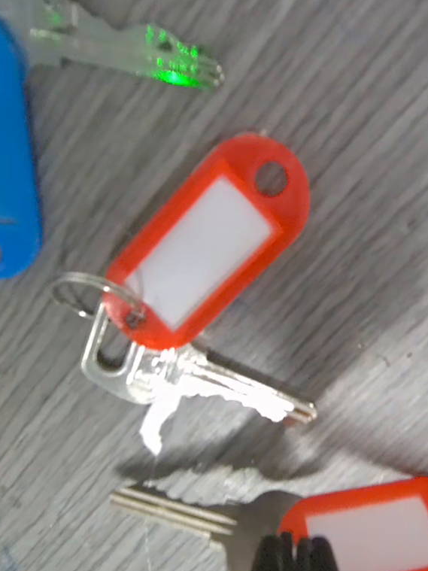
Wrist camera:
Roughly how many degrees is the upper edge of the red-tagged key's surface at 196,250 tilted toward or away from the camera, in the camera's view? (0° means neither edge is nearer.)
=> 19° toward the camera
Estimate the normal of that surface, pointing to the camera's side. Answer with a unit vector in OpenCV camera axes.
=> [-0.16, 0.38, -0.91]
